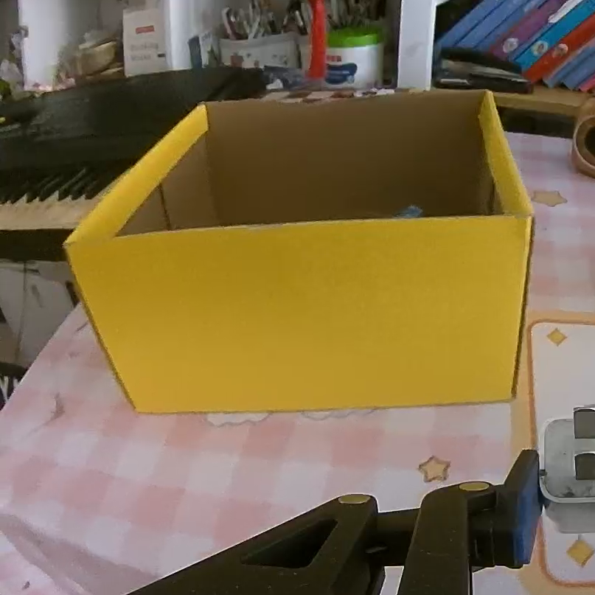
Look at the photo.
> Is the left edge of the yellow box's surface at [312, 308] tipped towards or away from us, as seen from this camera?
Away from us
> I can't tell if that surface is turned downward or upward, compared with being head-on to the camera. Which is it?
Downward
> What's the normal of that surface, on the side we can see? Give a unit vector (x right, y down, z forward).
x=-0.16, y=0.61, z=-0.78
